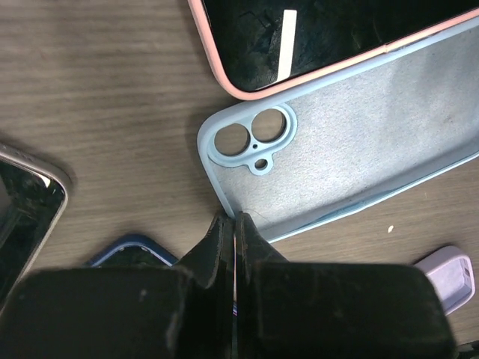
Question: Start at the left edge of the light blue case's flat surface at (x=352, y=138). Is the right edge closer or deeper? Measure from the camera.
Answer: Deeper

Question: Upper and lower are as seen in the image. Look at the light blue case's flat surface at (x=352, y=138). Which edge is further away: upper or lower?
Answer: Lower

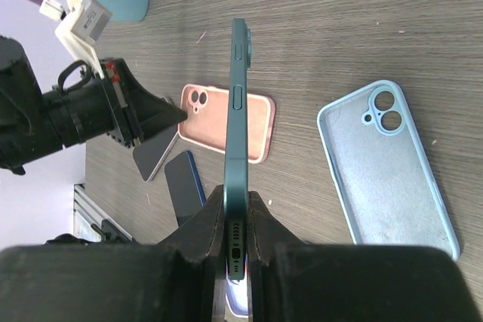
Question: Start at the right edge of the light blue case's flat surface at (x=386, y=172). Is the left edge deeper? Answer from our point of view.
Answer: Yes

